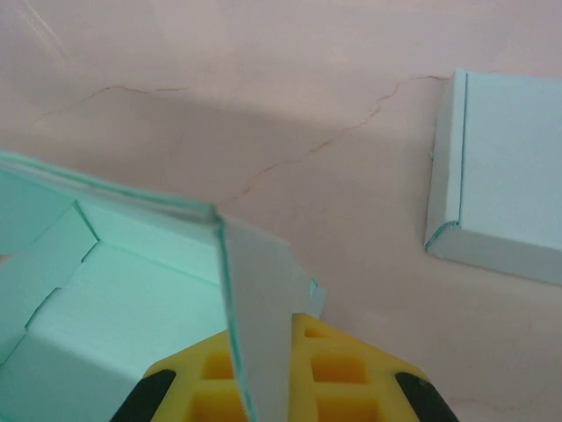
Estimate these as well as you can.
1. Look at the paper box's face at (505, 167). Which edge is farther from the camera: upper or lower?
upper
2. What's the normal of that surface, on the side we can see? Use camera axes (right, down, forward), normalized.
(-0.11, -0.41, -0.90)
